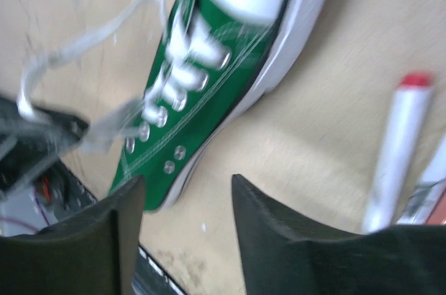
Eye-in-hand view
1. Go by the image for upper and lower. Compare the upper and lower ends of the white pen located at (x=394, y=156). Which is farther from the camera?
The lower end
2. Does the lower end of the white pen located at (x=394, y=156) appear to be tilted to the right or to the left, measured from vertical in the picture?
To the left
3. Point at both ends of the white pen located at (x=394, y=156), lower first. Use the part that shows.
(x=374, y=235) and (x=416, y=71)
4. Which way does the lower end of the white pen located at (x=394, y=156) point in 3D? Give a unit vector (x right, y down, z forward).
(-0.05, 0.96, 0.28)
